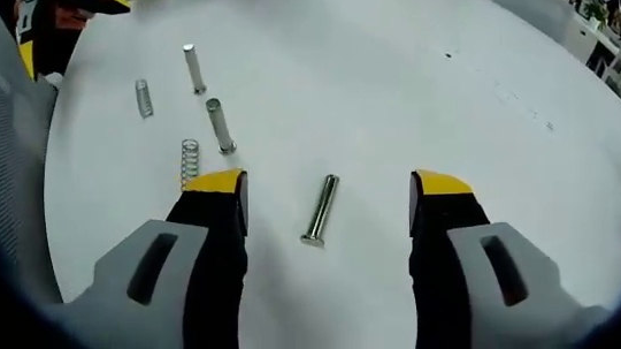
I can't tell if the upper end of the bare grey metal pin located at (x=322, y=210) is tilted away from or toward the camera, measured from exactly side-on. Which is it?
away
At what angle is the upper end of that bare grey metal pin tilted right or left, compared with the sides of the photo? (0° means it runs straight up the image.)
18 deg right
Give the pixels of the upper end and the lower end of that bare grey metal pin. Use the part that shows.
(x=333, y=175) and (x=310, y=245)
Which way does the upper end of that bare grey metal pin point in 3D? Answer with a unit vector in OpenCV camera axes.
[0.31, -0.85, 0.42]
